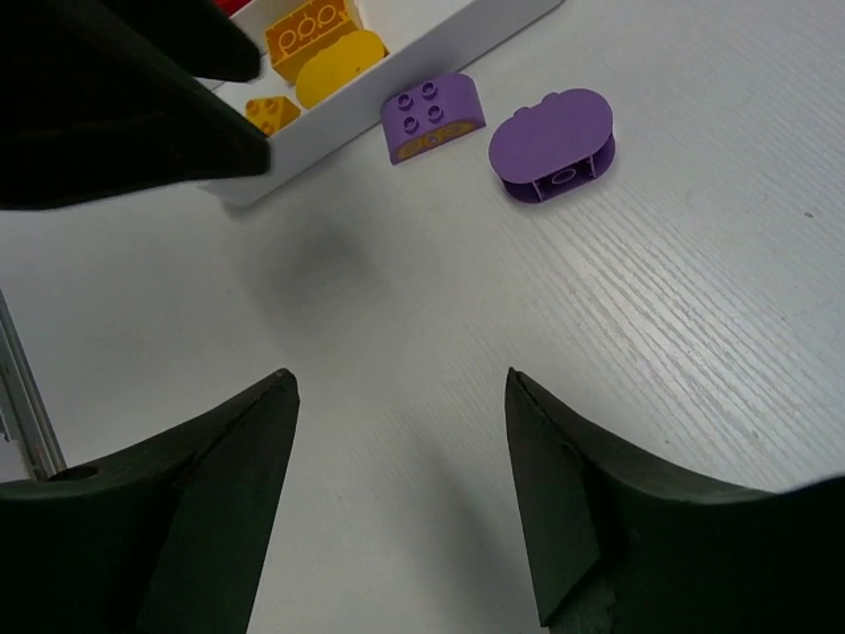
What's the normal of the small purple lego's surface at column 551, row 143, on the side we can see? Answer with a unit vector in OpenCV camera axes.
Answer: x=-0.38, y=-0.13, z=-0.91
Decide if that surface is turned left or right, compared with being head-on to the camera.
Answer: left
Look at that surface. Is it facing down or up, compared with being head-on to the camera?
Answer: up
